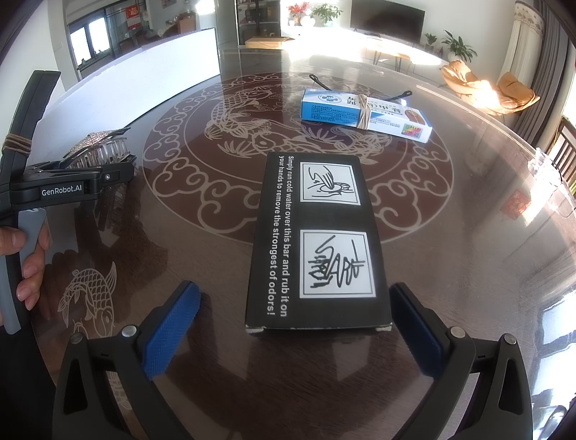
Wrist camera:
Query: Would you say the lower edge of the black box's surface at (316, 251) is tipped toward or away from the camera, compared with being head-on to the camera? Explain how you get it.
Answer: Normal (right, down, forward): x=-0.01, y=-0.59, z=-0.81
Result: Toward the camera
